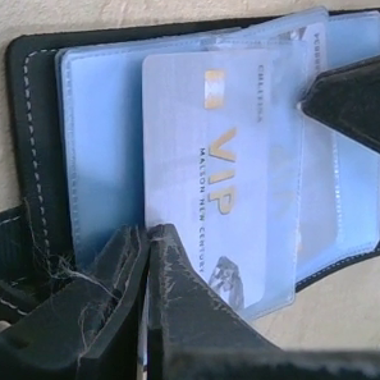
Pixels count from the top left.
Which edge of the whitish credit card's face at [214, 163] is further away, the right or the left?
right

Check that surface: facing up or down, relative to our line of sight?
down

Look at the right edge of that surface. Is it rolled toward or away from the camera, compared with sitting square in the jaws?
away

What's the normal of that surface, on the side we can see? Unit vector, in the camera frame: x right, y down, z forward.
x=0.69, y=0.20, z=-0.69

